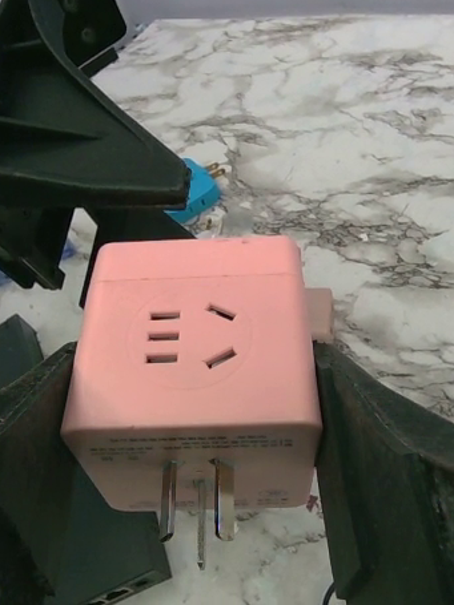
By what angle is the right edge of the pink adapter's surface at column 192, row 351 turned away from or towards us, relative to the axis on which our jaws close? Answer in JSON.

{"direction": "towards", "degrees": 2}

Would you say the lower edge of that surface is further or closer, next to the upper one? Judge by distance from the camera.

Closer.

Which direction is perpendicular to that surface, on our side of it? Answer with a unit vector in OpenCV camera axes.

(-0.05, -0.62, -0.78)

